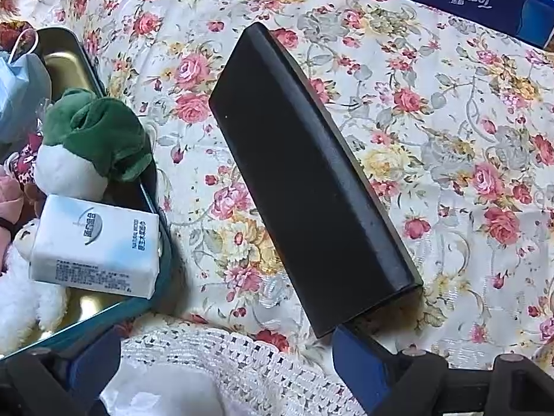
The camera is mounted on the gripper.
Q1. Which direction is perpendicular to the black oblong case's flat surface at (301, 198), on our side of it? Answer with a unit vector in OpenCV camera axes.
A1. x=-0.80, y=0.16, z=-0.58

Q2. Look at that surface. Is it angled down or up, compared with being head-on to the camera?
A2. Down.

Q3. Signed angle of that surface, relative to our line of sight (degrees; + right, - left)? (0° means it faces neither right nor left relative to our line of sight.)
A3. -51

